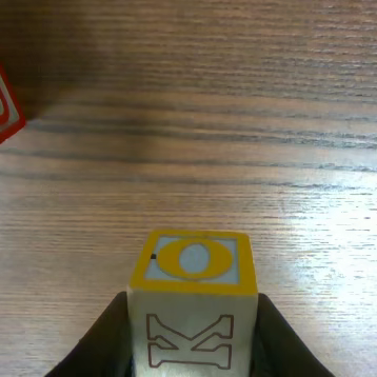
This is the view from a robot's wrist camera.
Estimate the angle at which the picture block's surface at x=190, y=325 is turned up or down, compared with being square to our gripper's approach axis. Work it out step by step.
Normal (right, down, forward): [-0.04, 0.33, -0.94]
Fingers: [0.01, -0.42, 0.91]
Result: 5 degrees up.
